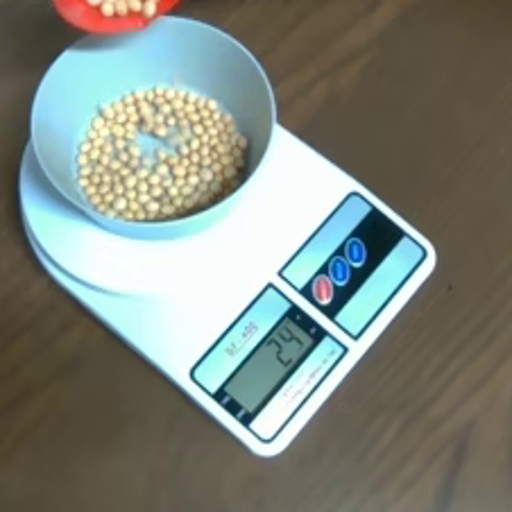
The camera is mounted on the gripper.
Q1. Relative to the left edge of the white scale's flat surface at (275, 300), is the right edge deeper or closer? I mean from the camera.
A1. deeper

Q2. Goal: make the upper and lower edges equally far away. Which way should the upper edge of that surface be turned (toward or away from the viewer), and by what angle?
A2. turn it 16 deg toward the viewer

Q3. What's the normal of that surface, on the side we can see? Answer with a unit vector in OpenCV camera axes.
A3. x=0.14, y=-0.33, z=-0.93

